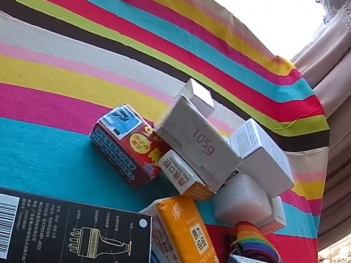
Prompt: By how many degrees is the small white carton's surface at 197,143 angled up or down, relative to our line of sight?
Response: 10 degrees down

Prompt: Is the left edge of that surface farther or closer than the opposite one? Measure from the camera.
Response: closer

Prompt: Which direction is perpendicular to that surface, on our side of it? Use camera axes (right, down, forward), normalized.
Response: (0.08, 0.11, -0.99)

